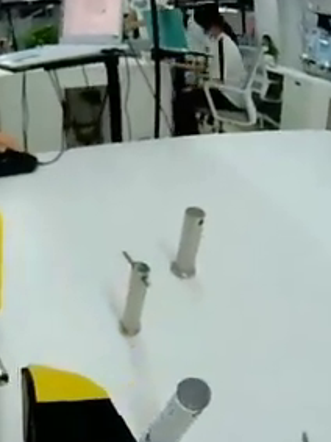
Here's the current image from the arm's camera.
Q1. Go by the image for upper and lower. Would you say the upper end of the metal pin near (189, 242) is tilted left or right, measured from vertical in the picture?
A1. Right

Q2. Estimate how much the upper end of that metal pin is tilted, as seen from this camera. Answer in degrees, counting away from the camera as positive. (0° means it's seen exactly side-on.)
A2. -33

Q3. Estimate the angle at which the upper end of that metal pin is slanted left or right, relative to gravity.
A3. 1 deg left

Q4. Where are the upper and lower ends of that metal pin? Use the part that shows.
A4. (195, 207) and (181, 277)

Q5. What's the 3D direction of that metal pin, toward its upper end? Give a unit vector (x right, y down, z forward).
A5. [0.12, -0.86, -0.49]

